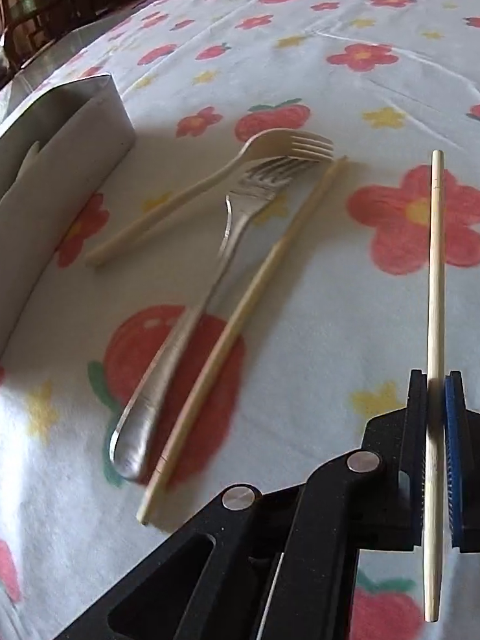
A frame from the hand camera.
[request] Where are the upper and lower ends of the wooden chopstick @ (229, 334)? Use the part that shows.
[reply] (344, 156) and (143, 523)
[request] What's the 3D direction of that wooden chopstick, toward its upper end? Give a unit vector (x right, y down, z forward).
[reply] [0.50, -0.82, 0.27]
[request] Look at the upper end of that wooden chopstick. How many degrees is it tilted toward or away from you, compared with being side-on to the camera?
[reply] 18° away from me
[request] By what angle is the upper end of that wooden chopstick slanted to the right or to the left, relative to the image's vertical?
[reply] 29° to the right
